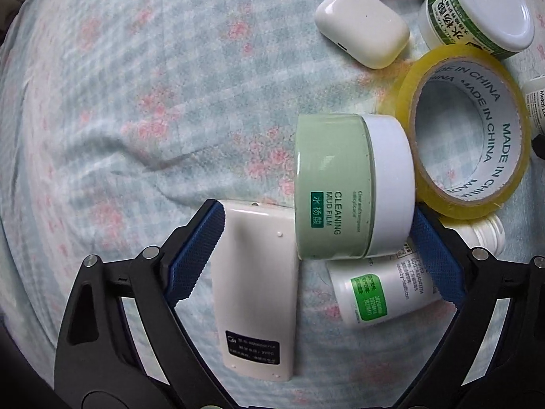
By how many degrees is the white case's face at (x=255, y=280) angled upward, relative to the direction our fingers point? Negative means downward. 20
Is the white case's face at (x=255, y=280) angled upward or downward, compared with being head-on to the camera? Down.
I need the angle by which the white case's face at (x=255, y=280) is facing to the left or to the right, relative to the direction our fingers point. 2 degrees left.
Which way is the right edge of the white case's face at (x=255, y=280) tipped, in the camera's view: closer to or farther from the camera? Closer.
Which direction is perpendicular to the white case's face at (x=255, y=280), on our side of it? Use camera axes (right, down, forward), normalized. [-0.21, 0.19, -0.96]
